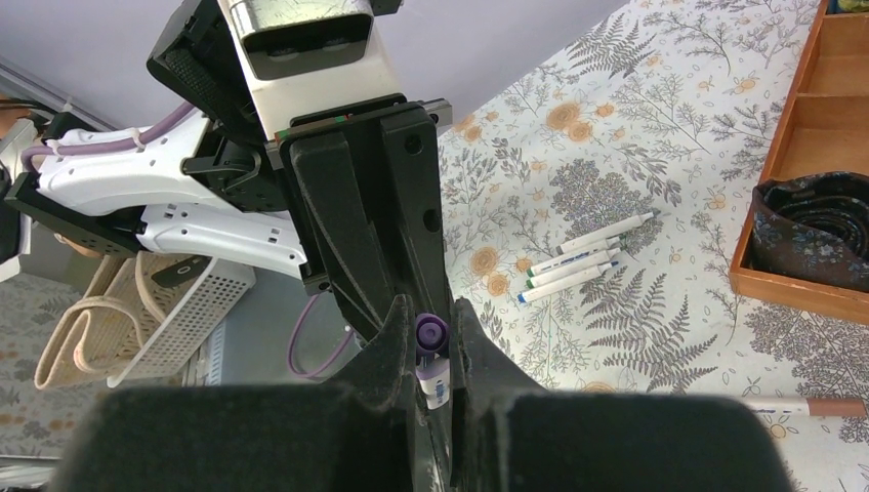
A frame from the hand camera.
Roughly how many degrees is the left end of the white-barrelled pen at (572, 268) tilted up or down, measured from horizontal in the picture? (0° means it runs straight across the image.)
21 deg down

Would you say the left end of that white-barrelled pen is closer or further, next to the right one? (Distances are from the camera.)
Further

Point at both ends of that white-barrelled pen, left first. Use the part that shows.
(527, 285) and (620, 250)

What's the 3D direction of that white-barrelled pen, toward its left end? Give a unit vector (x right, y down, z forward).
[-0.83, 0.38, 0.41]

